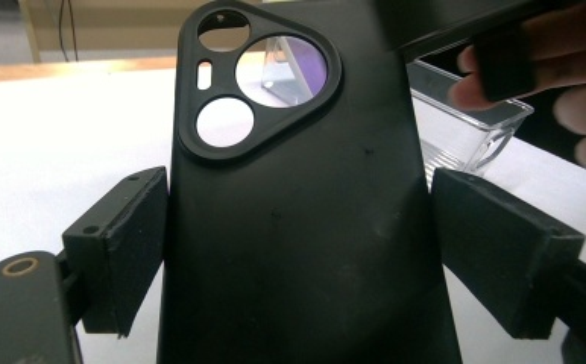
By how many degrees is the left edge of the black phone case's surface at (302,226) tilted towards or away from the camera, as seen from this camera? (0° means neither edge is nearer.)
4° towards
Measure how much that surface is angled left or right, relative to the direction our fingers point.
3° left
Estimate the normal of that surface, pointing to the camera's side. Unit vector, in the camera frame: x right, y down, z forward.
(0.04, -0.26, -0.97)
